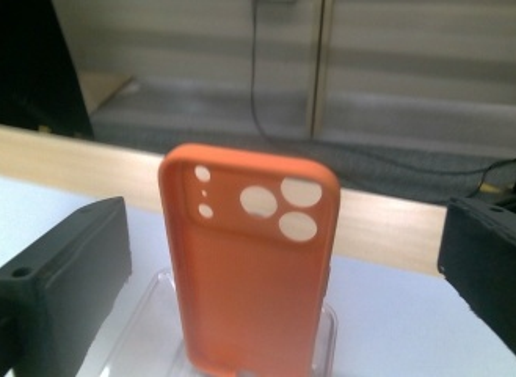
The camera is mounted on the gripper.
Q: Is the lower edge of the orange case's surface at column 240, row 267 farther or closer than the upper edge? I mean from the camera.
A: Farther
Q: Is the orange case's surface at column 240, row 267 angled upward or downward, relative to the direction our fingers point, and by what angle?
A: 13 degrees downward
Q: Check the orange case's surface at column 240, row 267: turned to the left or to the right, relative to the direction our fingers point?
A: To the left
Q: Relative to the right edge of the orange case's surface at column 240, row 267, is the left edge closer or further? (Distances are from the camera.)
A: Further
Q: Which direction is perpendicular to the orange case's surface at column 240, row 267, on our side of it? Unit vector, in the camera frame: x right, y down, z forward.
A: [-0.24, 0.50, -0.83]
